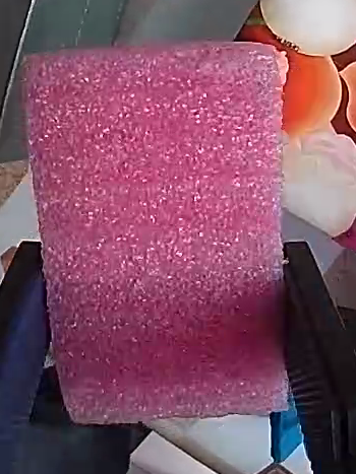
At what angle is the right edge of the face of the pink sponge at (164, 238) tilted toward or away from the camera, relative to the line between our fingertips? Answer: toward the camera by 1°
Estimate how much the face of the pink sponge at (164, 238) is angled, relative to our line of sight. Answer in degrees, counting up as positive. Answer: -15
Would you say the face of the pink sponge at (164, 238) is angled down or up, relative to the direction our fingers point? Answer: up
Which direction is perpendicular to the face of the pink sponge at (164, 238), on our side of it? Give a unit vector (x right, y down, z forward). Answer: (0.01, 0.26, -0.97)
